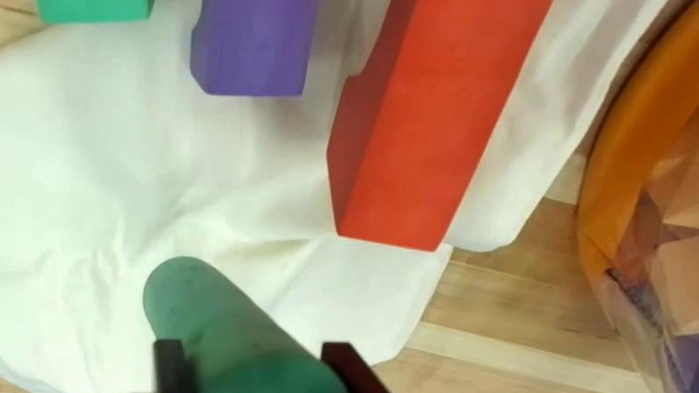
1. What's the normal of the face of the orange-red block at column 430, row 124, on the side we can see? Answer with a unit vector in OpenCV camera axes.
x=0.05, y=0.48, z=-0.88
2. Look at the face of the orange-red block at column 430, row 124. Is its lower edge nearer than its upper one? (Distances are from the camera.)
no
